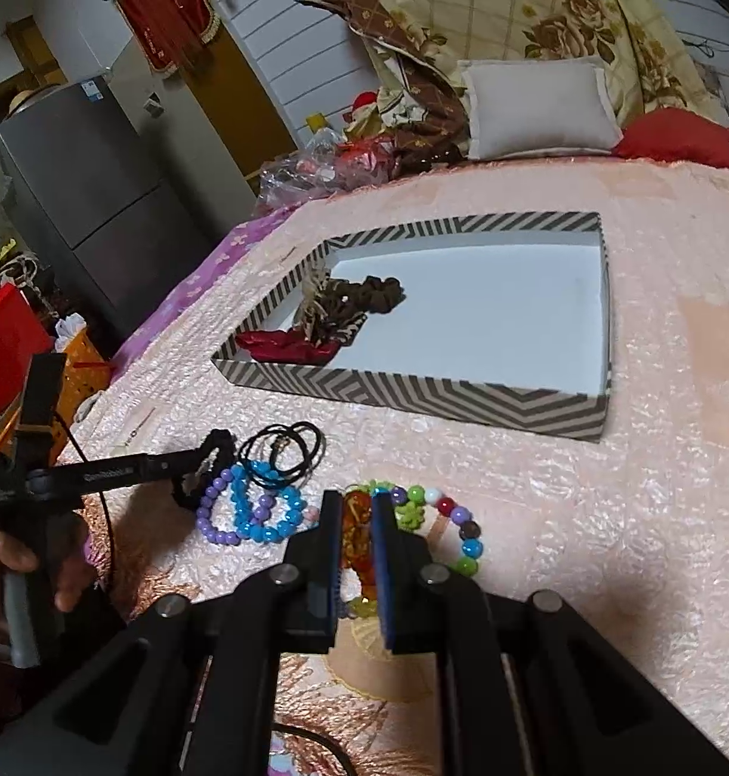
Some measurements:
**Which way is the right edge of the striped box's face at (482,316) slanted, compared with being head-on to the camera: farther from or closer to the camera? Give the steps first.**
Normal (right, down, forward): (-0.39, -0.66, -0.64)
Result: Closer to the camera.

